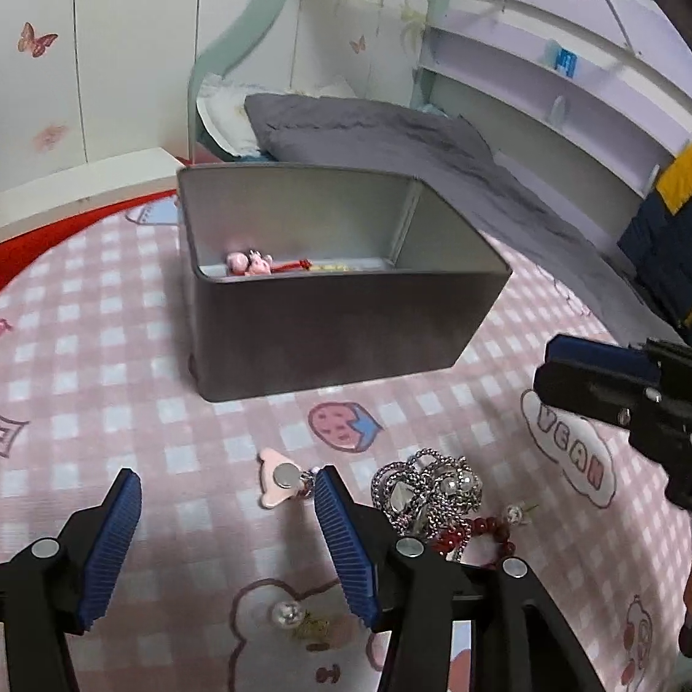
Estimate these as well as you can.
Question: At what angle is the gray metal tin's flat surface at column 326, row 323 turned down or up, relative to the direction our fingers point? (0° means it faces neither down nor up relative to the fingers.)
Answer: 38° down

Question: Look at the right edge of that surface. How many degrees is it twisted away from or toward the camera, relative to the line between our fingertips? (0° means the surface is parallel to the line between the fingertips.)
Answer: 10° away

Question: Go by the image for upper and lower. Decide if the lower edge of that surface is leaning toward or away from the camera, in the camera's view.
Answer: away

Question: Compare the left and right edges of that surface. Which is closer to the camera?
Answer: left

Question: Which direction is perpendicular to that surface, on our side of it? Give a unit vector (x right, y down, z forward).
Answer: (0.35, 0.75, -0.56)

